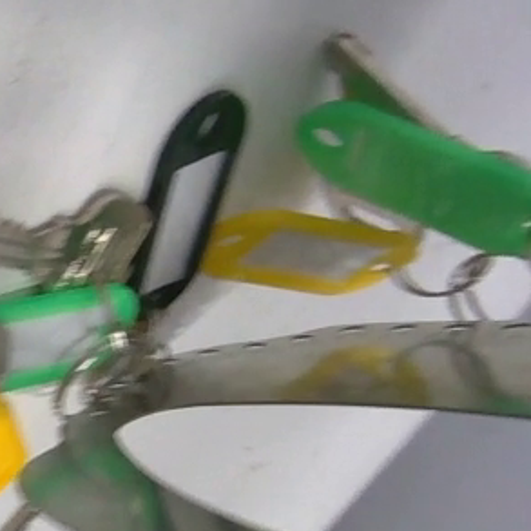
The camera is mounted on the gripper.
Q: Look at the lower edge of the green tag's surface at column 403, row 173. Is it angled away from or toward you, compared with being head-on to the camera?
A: away
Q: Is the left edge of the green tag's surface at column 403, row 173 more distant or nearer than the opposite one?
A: more distant
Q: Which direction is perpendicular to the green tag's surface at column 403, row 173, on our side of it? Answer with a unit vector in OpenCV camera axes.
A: (-0.63, 0.41, -0.66)
